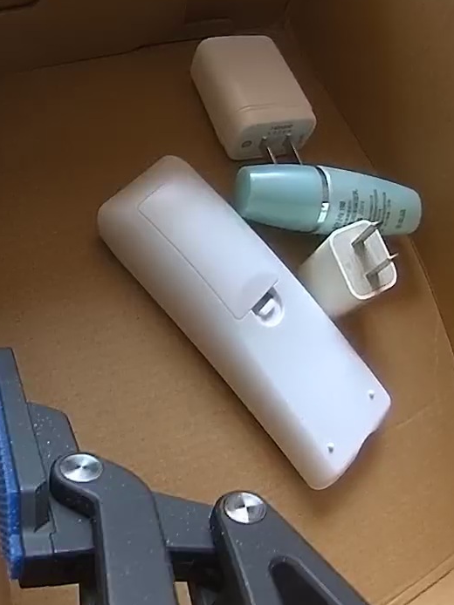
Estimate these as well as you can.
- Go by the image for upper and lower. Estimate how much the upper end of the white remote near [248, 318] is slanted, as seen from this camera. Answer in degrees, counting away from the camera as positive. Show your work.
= Ends: upper [124, 184]; lower [359, 460]
Axis, lower to upper (right, down, forward): x=-0.68, y=-0.73, z=-0.05
Result: -7
